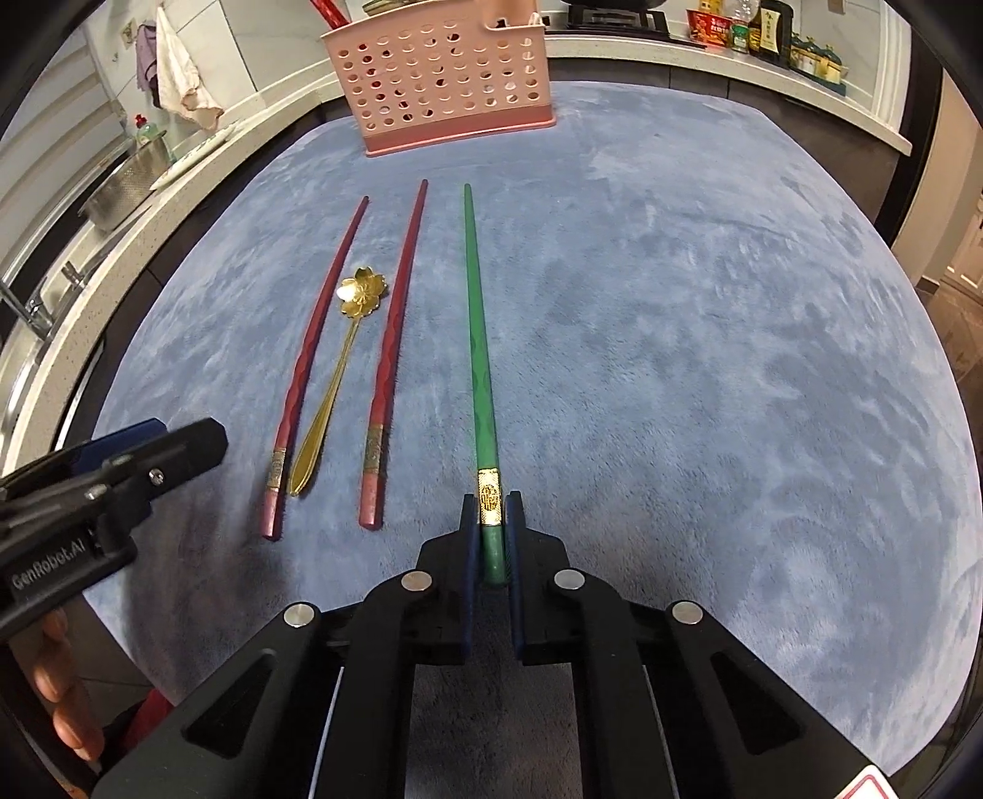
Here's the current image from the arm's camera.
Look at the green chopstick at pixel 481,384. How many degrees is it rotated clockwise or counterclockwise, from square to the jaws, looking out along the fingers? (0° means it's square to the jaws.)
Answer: 7 degrees counterclockwise
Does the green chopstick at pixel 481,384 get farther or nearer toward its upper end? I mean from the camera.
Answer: farther
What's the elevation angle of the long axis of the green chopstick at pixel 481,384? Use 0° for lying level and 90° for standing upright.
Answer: 1 degree
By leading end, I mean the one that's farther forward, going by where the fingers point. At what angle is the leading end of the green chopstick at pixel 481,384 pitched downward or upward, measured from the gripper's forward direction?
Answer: 46 degrees upward
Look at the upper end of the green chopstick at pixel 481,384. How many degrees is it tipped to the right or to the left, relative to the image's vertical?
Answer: 4 degrees to the left
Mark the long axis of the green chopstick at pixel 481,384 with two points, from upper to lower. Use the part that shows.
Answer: 467,184 and 498,586
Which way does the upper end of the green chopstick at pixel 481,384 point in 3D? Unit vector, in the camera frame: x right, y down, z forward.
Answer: [-0.08, -0.85, 0.52]
